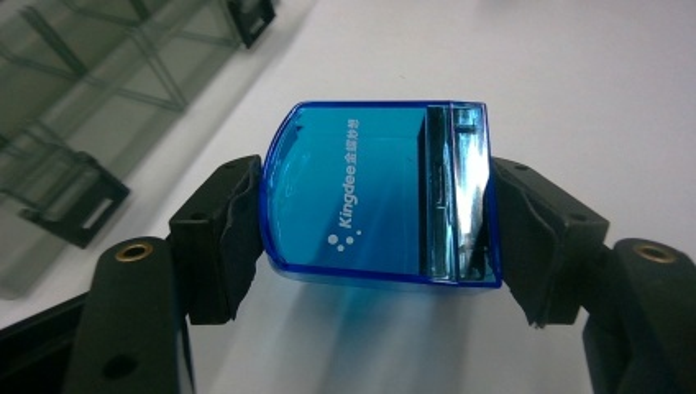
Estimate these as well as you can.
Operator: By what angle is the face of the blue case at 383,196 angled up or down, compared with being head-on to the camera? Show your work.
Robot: Normal (right, down, forward): [-0.10, -0.34, -0.94]
Result: 20 degrees up
